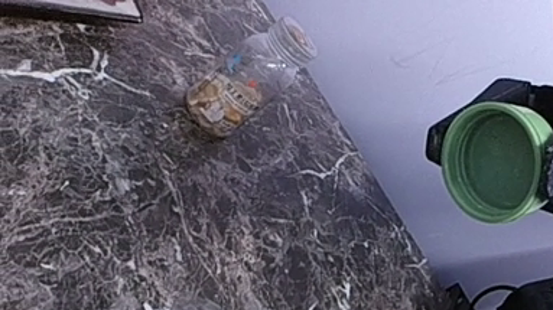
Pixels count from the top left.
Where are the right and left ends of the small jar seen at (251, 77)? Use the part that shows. (306, 33) and (198, 123)
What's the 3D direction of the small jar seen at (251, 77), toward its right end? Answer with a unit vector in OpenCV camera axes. x=0.75, y=-0.60, z=-0.28
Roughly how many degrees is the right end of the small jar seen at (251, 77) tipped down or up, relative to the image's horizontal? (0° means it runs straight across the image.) 40 degrees up
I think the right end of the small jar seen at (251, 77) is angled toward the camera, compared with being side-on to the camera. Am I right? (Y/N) Y
